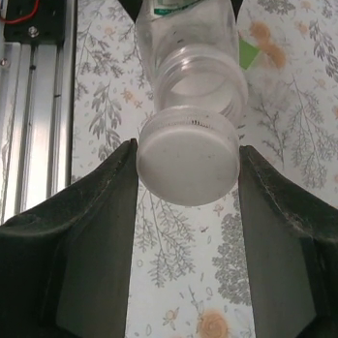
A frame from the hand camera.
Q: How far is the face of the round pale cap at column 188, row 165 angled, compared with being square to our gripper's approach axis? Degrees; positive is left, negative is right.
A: 1
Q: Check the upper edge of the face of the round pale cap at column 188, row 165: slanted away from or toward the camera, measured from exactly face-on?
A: Toward the camera.
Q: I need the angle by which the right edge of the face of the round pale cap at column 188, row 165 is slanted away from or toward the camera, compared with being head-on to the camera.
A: 2 deg toward the camera.
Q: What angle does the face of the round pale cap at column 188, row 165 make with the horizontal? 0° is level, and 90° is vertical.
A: 55 deg.
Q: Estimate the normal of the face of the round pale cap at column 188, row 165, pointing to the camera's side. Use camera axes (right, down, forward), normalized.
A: (-0.08, 0.60, -0.80)
